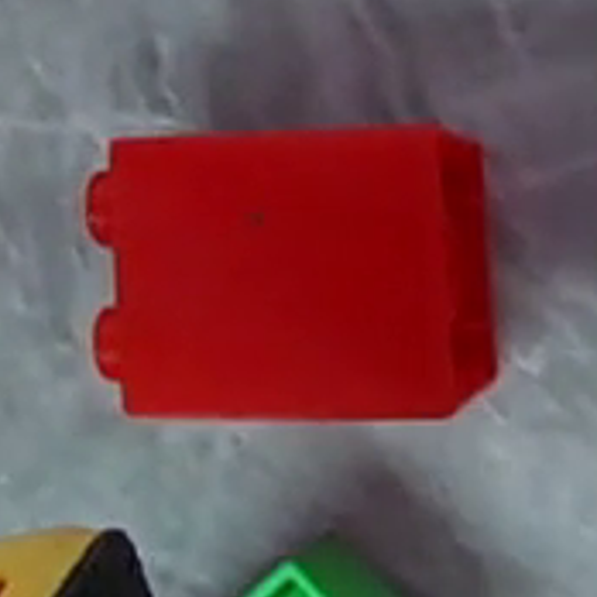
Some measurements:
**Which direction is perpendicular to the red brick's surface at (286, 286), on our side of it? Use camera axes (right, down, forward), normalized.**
[-0.28, 0.08, -0.96]

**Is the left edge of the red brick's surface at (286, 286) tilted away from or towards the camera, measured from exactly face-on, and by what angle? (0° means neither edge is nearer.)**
away by 17 deg

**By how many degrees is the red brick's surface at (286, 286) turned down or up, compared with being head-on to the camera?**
down by 4 deg

